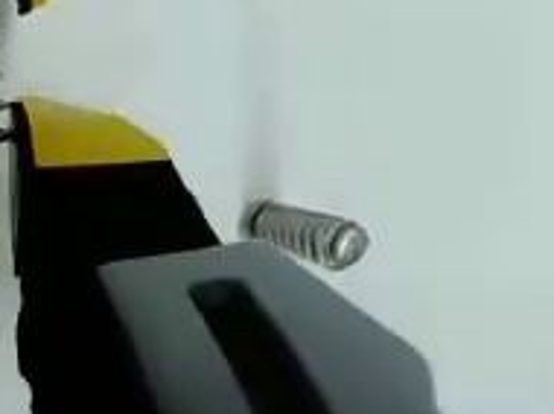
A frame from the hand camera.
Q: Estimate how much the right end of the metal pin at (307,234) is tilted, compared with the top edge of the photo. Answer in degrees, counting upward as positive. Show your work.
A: Ends: right (366,252); left (248,213)
Result: -18
